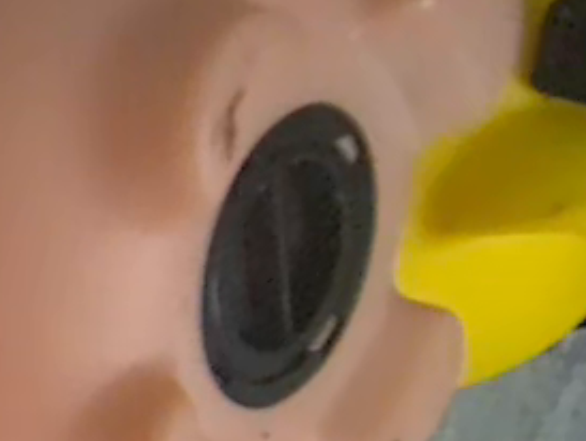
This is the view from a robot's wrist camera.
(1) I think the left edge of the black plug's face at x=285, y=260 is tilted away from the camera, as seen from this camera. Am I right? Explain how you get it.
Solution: Normal (right, down, forward): x=0.89, y=0.04, z=-0.46
Result: No.
